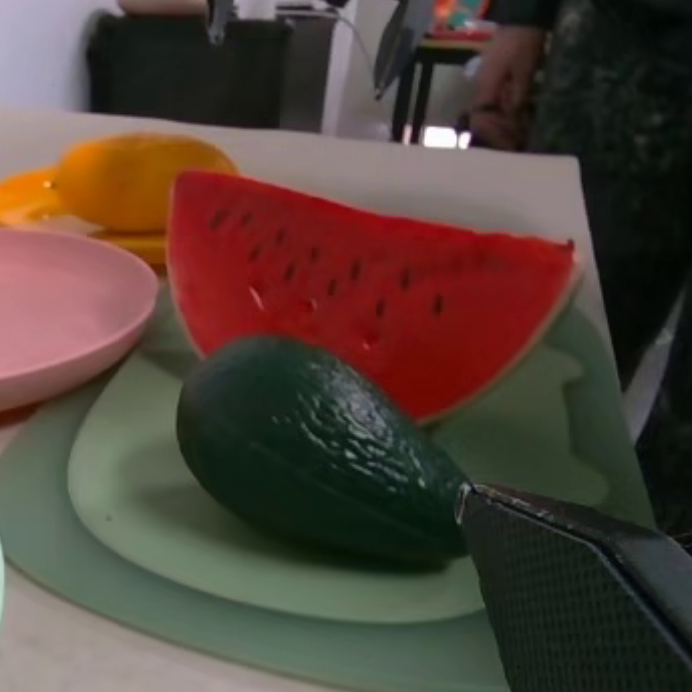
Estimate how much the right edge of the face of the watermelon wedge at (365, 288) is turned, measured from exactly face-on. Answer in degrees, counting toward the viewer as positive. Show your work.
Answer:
Normal (right, down, forward): [-0.38, -0.06, -0.92]
Result: 21
